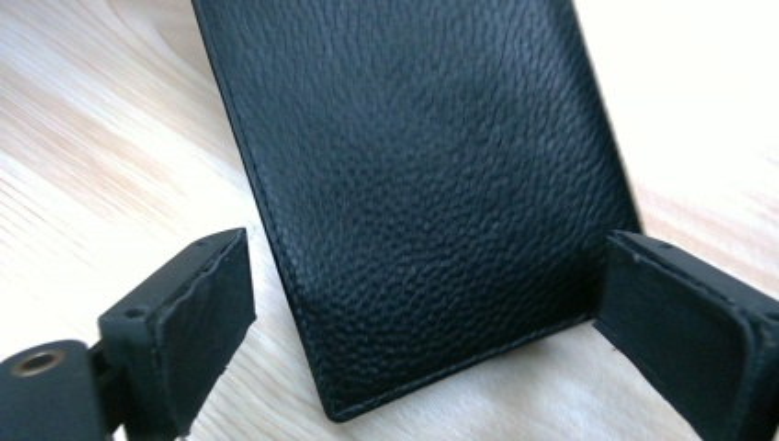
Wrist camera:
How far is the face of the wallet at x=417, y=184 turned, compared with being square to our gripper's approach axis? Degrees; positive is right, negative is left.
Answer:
3
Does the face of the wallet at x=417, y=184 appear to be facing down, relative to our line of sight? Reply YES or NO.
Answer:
NO
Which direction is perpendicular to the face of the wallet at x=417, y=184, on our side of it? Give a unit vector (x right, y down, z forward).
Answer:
x=0.06, y=-0.15, z=-0.99
